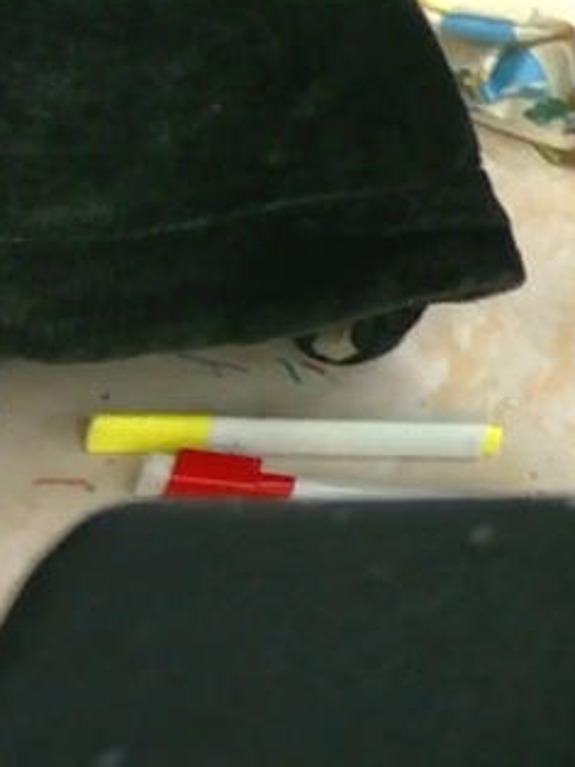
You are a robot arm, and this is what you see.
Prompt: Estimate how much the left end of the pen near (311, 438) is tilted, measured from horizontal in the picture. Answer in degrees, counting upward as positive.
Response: 2

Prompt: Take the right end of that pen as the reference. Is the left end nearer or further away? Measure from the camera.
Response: nearer

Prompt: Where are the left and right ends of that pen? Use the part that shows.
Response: (88, 431) and (502, 444)

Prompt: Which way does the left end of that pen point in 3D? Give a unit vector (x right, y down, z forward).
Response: x=-0.97, y=-0.11, z=-0.21

